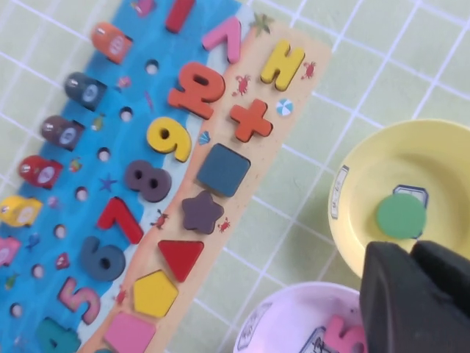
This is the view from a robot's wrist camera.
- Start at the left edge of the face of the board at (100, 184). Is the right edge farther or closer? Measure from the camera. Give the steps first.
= Normal (right, down, forward): x=-0.20, y=-0.13, z=-0.97
Result: closer
